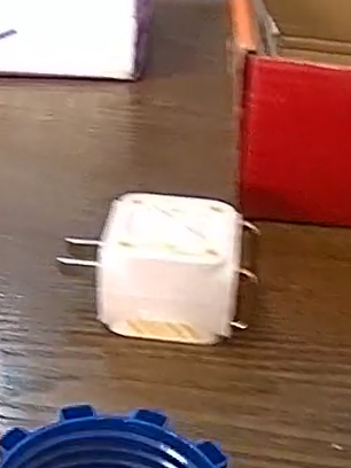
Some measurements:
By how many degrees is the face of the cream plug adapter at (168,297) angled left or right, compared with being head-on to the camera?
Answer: Left by 7 degrees.
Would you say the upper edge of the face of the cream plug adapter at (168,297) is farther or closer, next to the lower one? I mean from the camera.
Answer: Closer.
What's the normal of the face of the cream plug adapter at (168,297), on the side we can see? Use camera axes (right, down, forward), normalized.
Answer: x=-0.09, y=0.48, z=-0.87
